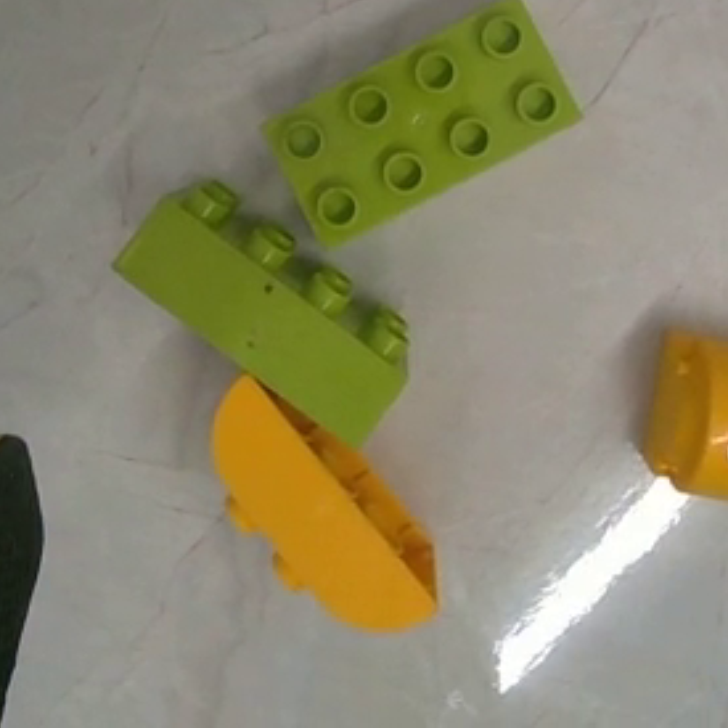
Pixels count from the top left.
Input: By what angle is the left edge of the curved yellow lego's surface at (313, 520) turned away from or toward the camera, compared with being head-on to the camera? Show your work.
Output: Normal (right, down, forward): [-0.04, 0.25, -0.97]
Result: 5° away.
